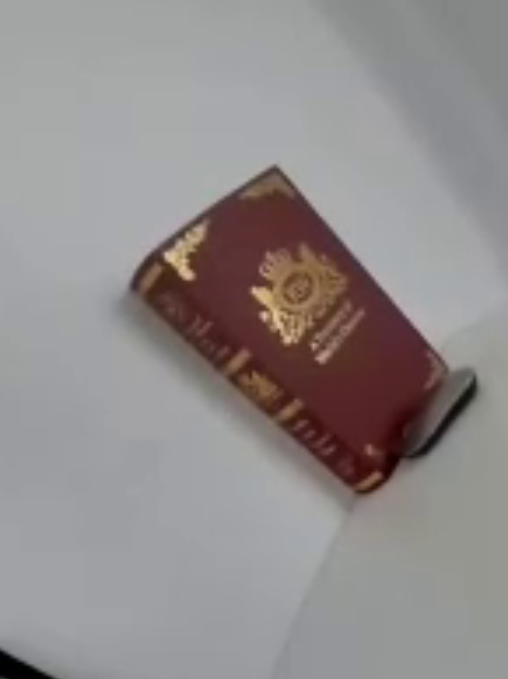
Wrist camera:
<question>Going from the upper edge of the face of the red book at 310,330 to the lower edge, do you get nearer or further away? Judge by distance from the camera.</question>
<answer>nearer</answer>
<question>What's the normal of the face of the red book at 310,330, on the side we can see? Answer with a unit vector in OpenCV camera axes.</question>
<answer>(0.40, -0.40, -0.83)</answer>
